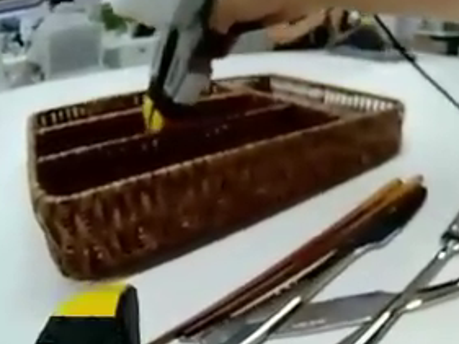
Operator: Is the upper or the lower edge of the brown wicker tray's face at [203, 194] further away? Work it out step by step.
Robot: Normal (right, down, forward): (0.52, 0.26, -0.81)
Result: Lower.
